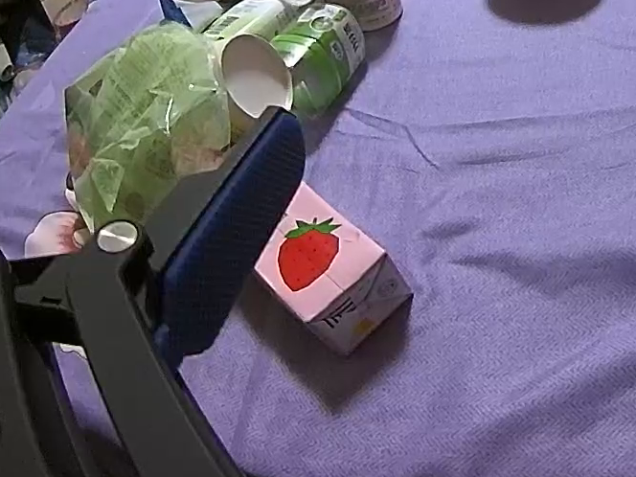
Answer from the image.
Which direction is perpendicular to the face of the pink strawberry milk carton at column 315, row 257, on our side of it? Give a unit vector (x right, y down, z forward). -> (-0.38, -0.55, -0.74)
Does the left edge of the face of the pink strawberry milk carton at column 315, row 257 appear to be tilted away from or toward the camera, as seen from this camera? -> away
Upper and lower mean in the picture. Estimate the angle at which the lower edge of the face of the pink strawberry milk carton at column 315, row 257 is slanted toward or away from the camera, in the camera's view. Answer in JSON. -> {"direction": "toward", "degrees": 35}
